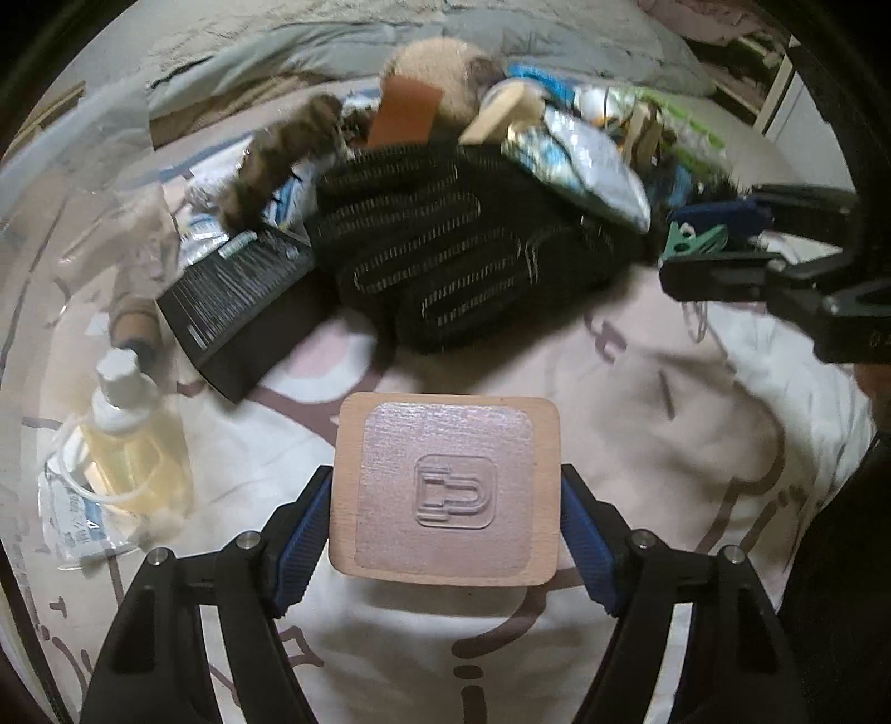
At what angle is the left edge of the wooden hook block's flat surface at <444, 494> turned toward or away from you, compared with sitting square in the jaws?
3 degrees away from me

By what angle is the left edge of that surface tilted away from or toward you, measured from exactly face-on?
2 degrees away from me

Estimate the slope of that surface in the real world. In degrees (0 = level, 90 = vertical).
7 degrees

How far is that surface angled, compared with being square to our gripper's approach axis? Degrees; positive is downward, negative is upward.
-33

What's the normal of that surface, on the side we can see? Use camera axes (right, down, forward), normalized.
x=-0.03, y=-0.36, z=-0.93

